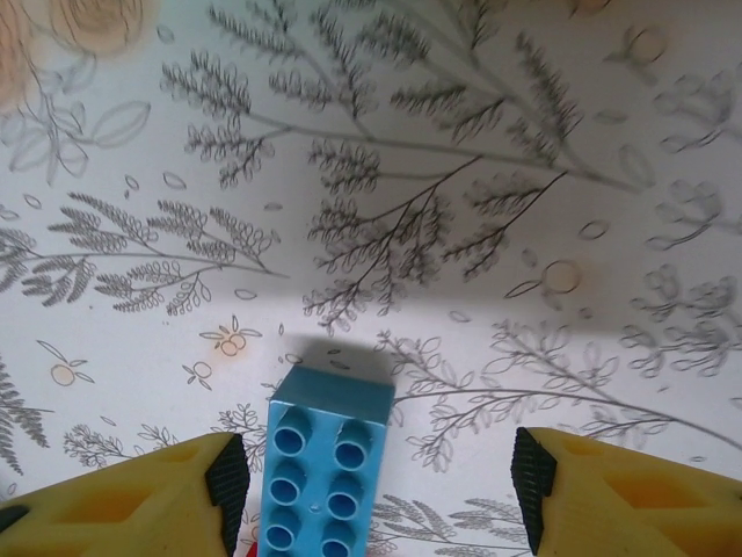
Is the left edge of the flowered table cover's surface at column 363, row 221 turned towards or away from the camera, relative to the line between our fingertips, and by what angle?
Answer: Away by 10 degrees.
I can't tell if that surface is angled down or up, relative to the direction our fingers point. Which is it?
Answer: Up.
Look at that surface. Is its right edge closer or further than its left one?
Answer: Closer.
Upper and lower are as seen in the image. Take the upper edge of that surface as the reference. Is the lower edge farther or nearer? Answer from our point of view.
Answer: Farther.
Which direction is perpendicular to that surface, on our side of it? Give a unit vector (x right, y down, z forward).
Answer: (-0.17, 0.28, -0.95)
